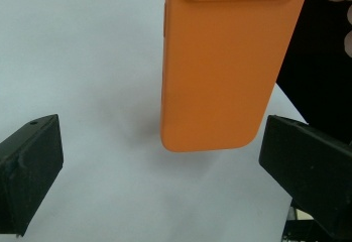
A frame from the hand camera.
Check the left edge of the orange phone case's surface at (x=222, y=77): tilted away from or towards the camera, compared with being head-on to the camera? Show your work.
Normal (right, down, forward): [0.23, 0.54, -0.81]
Result: Towards
